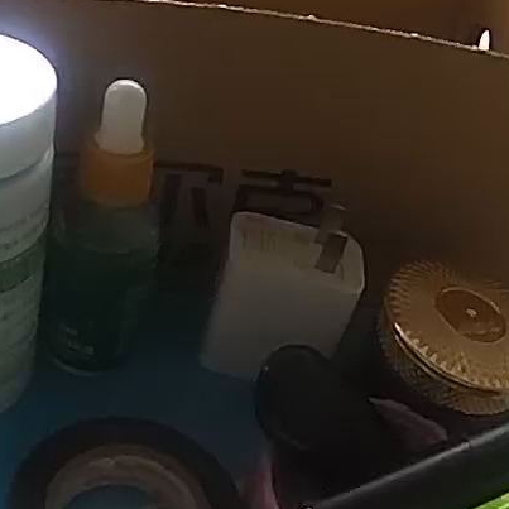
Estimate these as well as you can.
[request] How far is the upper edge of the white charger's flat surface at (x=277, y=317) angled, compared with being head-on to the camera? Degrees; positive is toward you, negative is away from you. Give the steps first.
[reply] Normal (right, down, forward): x=-0.02, y=0.61, z=-0.79
Result: 41
